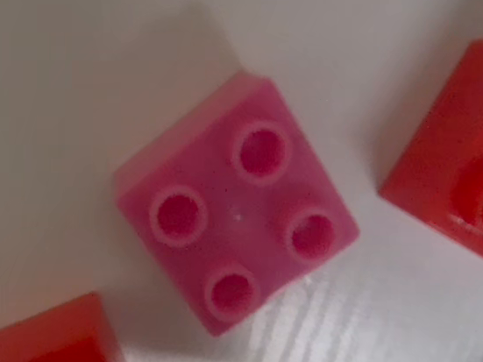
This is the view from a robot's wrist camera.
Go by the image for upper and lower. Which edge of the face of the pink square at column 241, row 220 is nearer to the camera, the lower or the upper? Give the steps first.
Normal (right, down, forward): (0.22, 0.17, -0.96)
Result: The upper edge.
